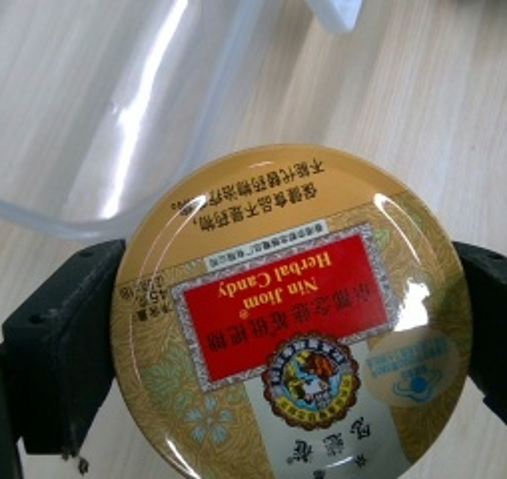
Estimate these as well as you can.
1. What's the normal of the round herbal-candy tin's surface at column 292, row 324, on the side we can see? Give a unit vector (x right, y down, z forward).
[0.05, -0.07, -1.00]
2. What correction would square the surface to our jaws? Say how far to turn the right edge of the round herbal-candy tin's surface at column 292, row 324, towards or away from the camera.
Turn it towards the camera by 2°
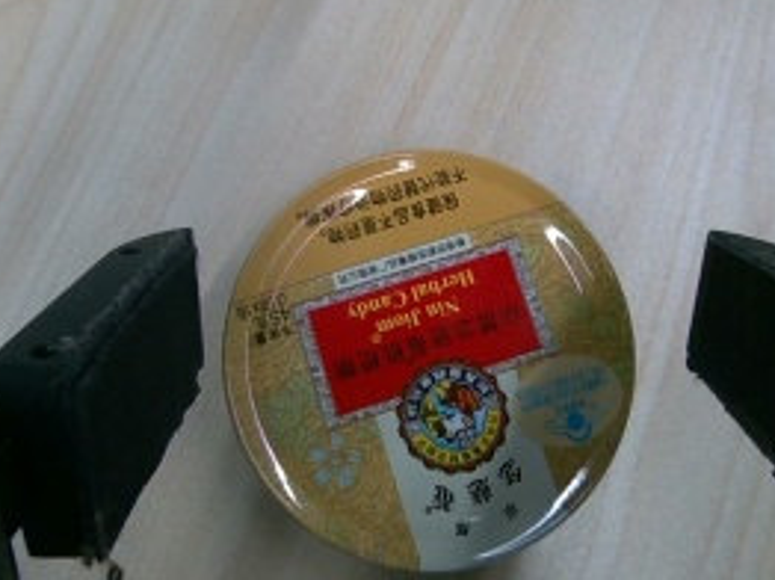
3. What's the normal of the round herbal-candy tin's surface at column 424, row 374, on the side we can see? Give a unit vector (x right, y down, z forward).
[0.05, -0.10, -0.99]
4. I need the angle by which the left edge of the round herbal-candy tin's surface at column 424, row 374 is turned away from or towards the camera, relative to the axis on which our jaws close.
Towards by 3°
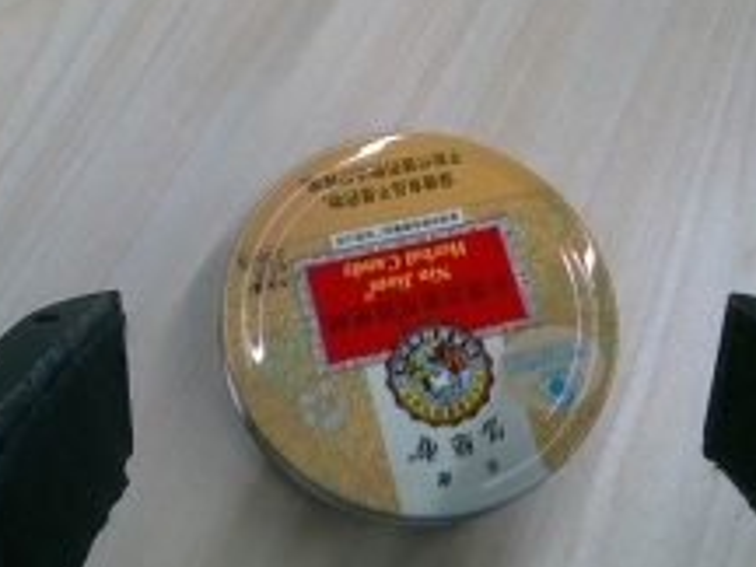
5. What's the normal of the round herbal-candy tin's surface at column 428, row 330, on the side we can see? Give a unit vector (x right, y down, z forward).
[0.10, -0.32, -0.94]
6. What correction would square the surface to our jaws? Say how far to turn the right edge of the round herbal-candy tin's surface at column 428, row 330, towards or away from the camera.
Turn it towards the camera by 4°
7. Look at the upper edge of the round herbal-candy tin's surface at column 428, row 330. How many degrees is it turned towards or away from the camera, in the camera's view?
Away by 16°
